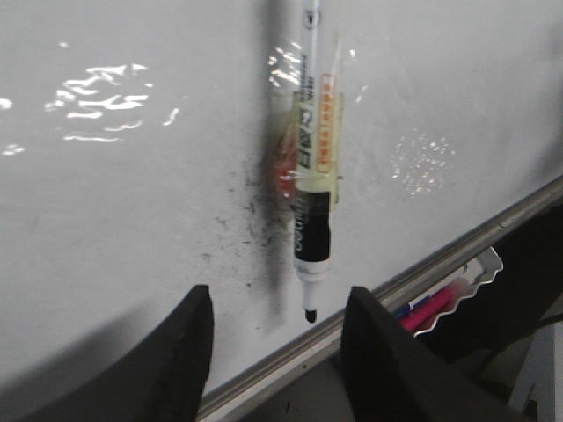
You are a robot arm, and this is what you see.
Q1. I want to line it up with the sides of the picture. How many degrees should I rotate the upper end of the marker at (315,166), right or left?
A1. turn it 1° left

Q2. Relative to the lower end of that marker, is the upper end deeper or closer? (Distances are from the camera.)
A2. closer

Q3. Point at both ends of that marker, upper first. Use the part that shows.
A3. (319,0) and (312,323)

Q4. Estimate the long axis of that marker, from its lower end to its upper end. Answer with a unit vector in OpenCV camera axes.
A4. [0.00, -0.94, -0.33]

